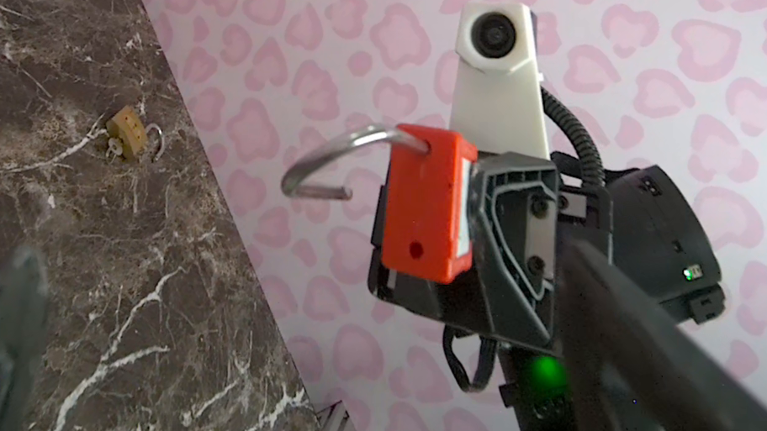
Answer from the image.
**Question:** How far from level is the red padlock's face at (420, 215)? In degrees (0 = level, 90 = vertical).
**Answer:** 88°.

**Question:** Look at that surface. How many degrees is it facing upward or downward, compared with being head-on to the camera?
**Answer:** 5° down.

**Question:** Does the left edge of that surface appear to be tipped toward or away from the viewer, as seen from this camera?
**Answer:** Away.

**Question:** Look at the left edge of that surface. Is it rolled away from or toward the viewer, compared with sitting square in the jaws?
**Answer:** Away.

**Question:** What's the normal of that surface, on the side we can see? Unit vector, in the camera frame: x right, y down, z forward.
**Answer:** (-0.24, 0.08, -0.97)

